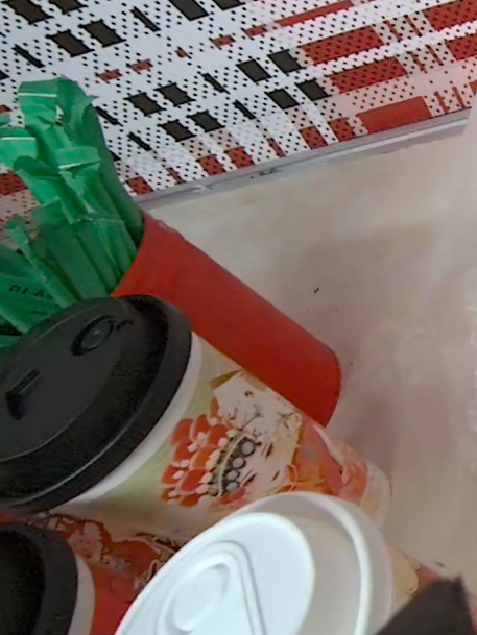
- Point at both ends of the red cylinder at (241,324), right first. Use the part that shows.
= (344,402) and (123,234)
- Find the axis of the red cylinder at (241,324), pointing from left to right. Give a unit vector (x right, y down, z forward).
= (0.64, 0.57, 0.52)
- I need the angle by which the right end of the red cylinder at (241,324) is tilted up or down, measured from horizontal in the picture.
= down by 37°
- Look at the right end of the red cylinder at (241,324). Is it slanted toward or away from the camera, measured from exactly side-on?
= away
